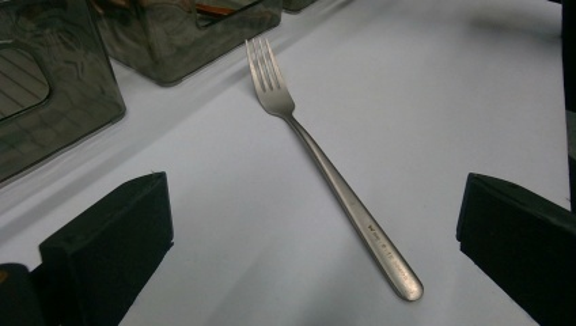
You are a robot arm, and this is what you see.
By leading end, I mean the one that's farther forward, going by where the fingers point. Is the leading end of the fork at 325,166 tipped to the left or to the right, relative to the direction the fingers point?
left
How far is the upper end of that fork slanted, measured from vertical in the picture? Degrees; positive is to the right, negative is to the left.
-35
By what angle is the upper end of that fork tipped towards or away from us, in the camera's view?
away by 36°
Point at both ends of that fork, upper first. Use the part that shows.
240,44 and 417,299
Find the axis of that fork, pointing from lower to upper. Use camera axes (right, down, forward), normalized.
x=-0.44, y=-0.72, z=0.54
